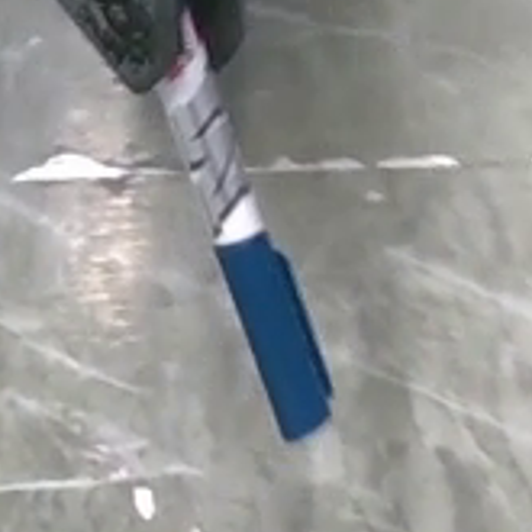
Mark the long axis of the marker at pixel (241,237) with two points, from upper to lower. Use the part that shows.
(163,25) and (315,433)

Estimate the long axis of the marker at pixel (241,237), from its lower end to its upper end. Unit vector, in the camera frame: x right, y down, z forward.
x=-0.34, y=-0.92, z=-0.20

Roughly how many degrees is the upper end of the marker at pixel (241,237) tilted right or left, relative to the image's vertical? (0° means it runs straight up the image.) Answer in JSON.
{"direction": "left", "degrees": 20}

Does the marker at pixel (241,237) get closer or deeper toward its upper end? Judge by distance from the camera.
closer

